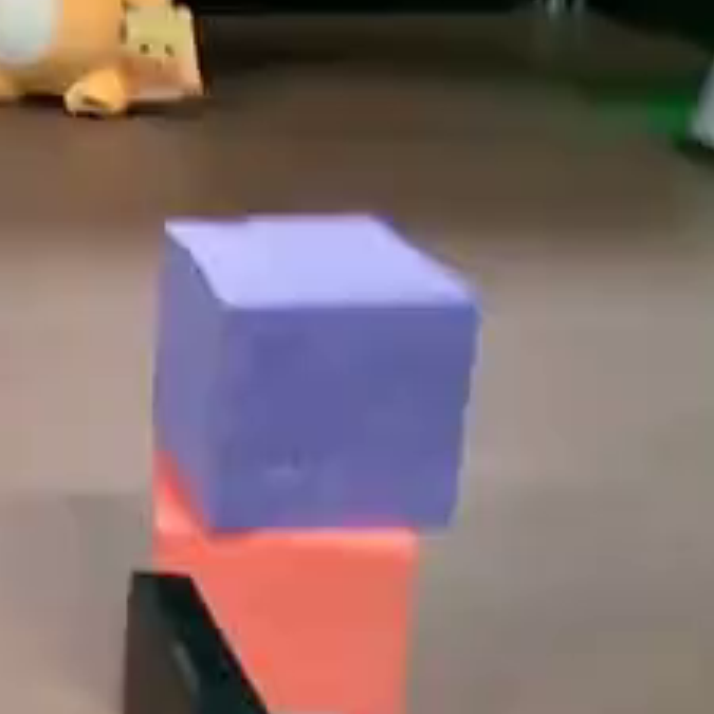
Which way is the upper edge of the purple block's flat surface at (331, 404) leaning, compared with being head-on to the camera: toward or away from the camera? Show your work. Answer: Normal (right, down, forward): x=0.32, y=0.42, z=-0.85
Result: Toward
